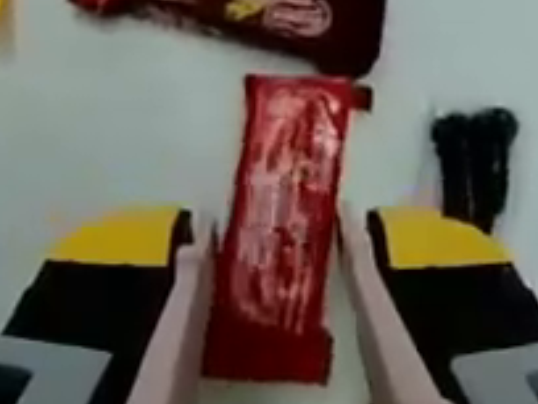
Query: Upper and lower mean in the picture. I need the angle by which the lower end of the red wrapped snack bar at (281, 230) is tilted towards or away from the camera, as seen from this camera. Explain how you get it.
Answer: Ends: lower (251, 386); upper (308, 72)
Axis, upper to lower (right, down, forward): x=-0.18, y=0.97, z=-0.15
Result: 6° towards
